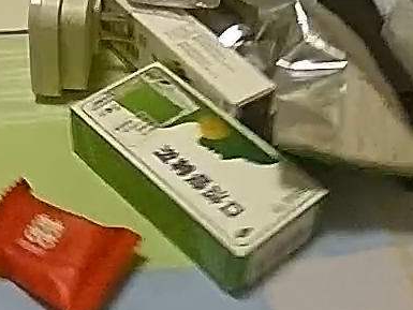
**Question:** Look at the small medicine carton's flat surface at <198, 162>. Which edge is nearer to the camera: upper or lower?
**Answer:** The lower edge

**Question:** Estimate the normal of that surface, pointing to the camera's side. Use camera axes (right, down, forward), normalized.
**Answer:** (0.09, -0.68, -0.73)

